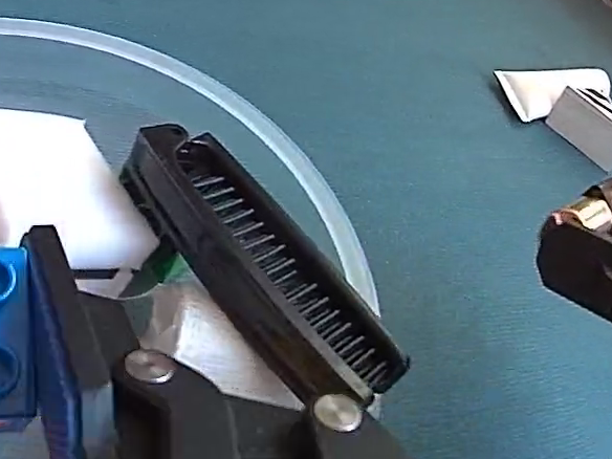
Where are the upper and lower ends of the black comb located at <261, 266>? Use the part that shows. <139, 132> and <375, 403>
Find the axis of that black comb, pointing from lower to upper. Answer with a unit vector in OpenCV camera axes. x=-0.68, y=-0.68, z=0.27
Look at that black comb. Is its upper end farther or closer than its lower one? farther
